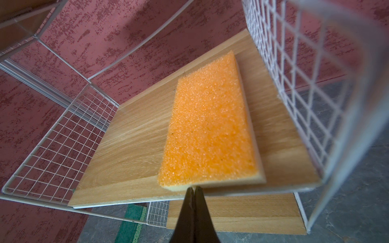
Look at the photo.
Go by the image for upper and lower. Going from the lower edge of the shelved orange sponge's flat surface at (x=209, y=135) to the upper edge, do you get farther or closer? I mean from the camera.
farther
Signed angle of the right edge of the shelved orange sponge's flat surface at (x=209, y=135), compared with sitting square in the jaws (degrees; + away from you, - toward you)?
-32
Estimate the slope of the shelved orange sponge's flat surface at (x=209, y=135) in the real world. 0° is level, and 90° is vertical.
3 degrees
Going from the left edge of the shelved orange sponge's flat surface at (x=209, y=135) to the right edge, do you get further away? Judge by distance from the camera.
no
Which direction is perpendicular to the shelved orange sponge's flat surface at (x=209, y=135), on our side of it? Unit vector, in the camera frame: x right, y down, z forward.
[-0.51, -0.52, -0.69]
